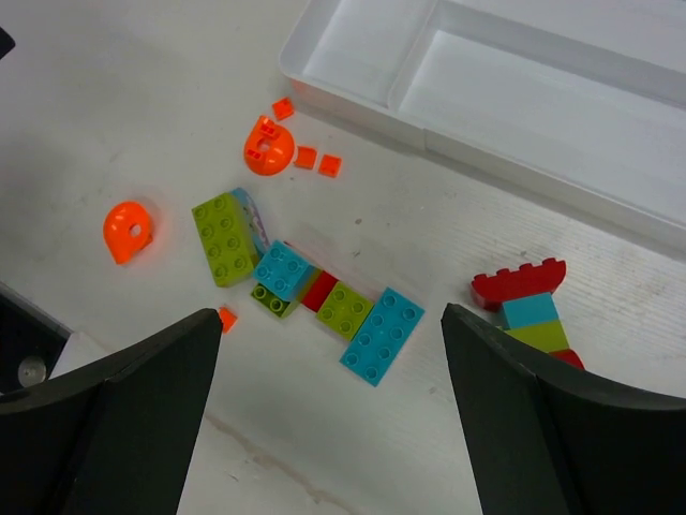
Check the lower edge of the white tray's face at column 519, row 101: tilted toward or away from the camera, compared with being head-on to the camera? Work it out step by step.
Normal (right, down, forward): x=-0.21, y=-0.13, z=-0.97
Result: Toward.
